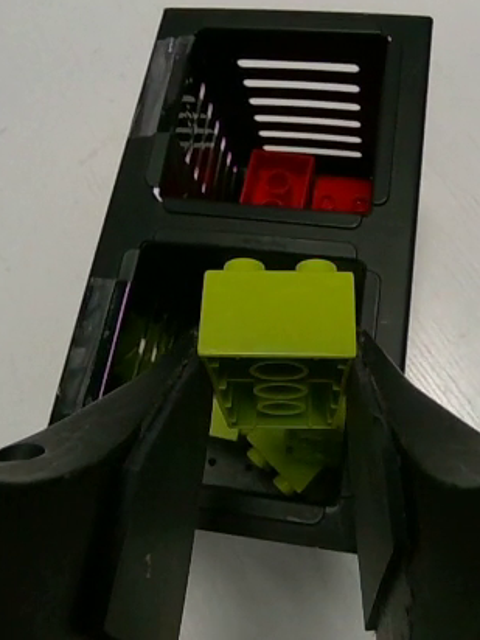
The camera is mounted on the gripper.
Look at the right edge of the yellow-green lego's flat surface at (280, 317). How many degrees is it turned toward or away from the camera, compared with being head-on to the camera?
Toward by 1°
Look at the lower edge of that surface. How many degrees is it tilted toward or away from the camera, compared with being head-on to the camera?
Toward by 23°
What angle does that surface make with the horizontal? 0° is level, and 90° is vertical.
8°
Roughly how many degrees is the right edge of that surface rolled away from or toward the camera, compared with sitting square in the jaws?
Away by 1°
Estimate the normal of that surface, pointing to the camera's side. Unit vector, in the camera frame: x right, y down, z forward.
[-0.08, -0.39, -0.92]
